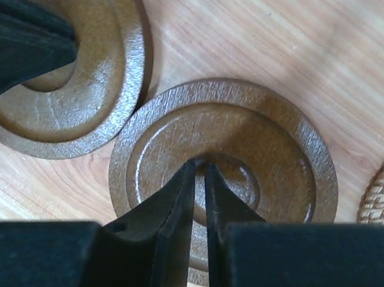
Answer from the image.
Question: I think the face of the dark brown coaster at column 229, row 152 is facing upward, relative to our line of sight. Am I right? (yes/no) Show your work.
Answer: Normal (right, down, forward): (-0.23, 0.32, -0.92)
Result: no

